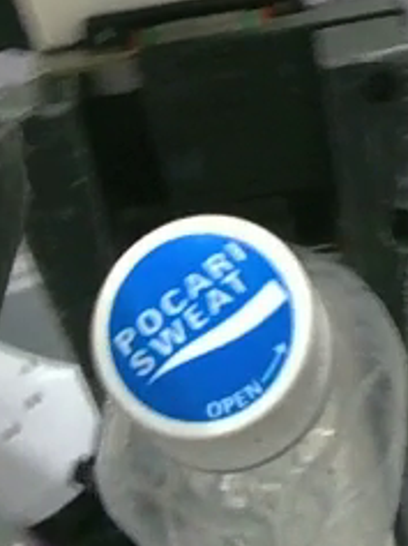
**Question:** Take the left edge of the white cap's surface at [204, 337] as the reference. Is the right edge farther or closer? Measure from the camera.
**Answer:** closer

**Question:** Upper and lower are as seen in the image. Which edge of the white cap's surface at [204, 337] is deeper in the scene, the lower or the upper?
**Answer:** upper

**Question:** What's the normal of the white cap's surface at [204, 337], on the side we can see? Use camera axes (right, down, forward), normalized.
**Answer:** x=-0.18, y=-0.21, z=-0.96

